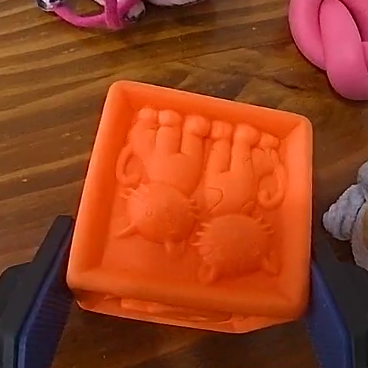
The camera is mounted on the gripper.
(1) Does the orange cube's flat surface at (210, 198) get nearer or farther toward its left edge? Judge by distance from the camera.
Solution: nearer
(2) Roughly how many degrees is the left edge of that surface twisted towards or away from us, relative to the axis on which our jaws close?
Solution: 7 degrees towards
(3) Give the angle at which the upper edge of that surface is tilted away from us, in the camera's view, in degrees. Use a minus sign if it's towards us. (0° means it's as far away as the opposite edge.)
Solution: 18
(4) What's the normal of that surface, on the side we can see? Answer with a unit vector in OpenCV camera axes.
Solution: x=0.13, y=-0.33, z=-0.94
